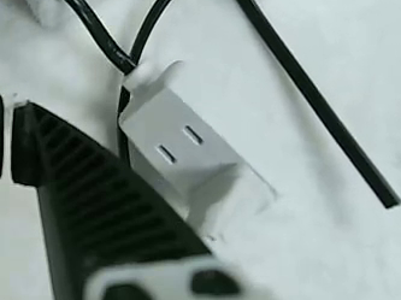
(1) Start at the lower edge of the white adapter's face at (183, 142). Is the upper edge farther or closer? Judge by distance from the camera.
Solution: Closer
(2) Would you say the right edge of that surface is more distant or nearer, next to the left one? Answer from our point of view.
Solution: Nearer
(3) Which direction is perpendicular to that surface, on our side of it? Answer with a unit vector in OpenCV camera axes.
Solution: [-0.41, 0.48, -0.78]
